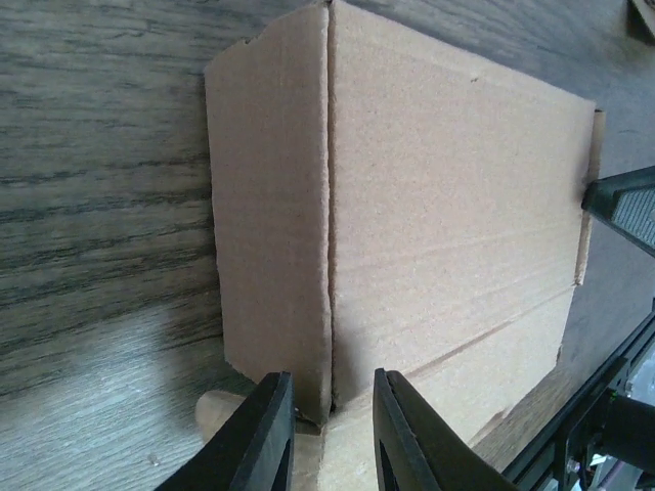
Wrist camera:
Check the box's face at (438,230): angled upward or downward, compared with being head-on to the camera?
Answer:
Downward.
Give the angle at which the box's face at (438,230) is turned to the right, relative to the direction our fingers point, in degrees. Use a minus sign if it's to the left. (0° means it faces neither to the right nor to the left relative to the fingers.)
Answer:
43
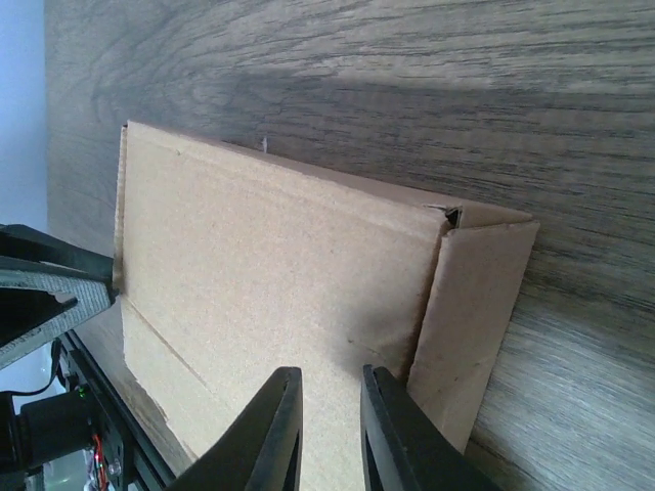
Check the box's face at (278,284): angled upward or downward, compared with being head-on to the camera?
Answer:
Downward.
